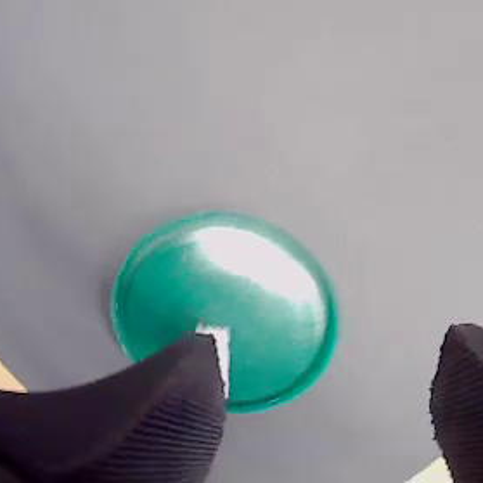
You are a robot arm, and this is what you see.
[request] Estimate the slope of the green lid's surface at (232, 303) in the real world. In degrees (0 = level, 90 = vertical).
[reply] 1 degree
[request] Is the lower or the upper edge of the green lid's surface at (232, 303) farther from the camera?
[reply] The lower edge
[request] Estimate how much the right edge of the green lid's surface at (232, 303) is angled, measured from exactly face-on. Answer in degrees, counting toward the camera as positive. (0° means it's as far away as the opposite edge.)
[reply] -2
